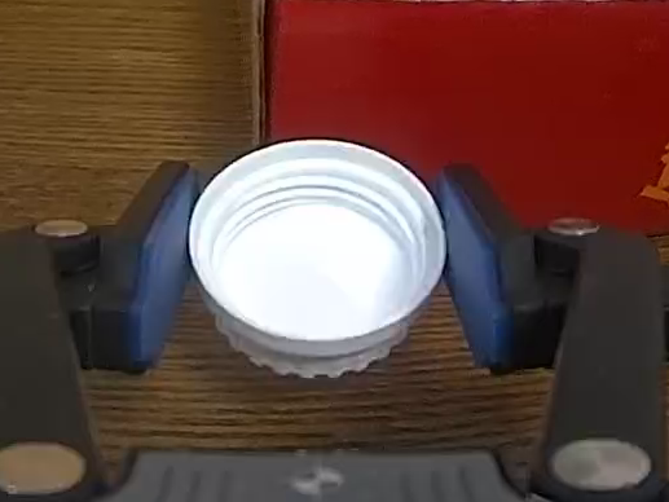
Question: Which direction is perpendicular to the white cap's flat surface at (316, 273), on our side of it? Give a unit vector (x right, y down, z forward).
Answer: [0.01, -0.49, -0.87]

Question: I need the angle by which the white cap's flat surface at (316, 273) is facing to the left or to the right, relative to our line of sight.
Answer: 0°

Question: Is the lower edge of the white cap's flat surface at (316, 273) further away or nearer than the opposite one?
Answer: nearer

